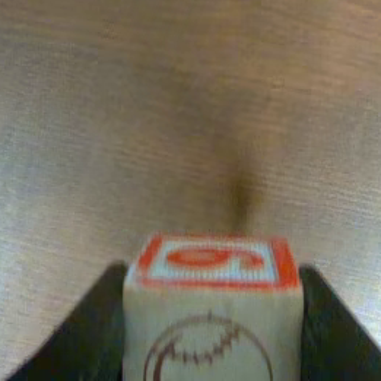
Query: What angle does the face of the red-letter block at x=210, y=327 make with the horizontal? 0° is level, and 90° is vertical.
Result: 12 degrees
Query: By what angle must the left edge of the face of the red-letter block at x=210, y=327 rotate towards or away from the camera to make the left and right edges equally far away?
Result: Turn it 3 degrees away from the camera
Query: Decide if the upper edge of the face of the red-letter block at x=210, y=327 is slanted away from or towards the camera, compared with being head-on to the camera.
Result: Towards
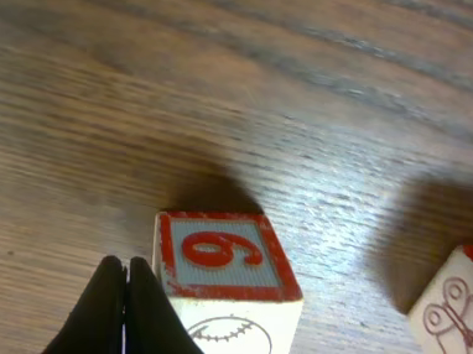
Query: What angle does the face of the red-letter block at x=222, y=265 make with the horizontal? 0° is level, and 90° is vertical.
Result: 83 degrees
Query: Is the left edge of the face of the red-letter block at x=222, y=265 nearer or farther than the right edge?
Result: Nearer
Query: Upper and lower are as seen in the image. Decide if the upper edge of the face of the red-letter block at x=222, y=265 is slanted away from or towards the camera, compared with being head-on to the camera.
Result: Away
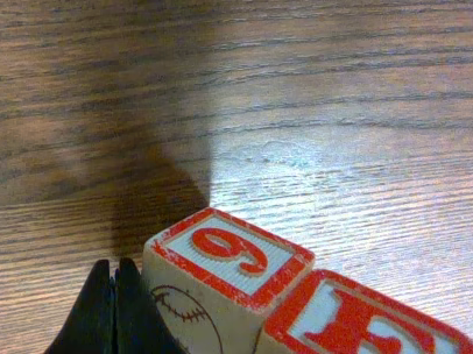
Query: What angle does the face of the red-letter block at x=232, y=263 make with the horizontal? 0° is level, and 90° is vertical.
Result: 86 degrees
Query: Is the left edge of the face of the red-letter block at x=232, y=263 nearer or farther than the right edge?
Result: Nearer
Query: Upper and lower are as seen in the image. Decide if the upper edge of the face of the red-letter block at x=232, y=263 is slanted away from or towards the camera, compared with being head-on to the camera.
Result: Away
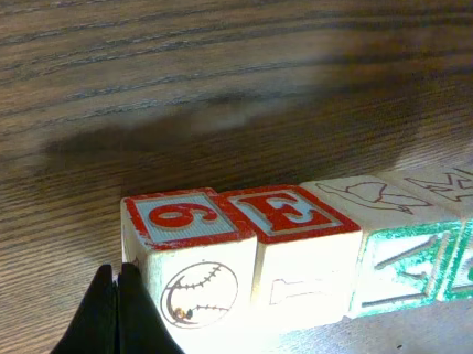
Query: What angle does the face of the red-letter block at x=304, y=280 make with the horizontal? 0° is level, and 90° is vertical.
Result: 10 degrees
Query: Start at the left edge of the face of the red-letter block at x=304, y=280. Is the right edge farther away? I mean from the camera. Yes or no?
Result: Yes
